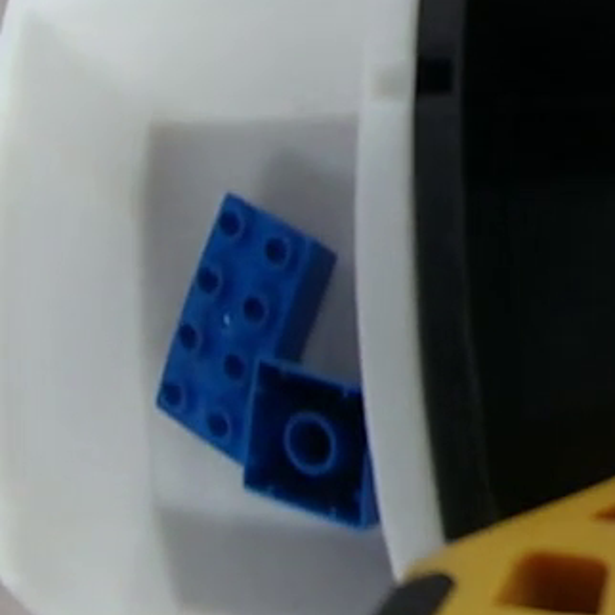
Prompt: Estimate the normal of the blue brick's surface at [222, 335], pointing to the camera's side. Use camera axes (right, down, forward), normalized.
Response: x=-0.36, y=-0.16, z=-0.92

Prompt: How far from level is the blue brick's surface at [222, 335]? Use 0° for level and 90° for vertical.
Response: 2 degrees

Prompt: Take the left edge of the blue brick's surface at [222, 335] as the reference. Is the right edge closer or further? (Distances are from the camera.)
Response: Closer

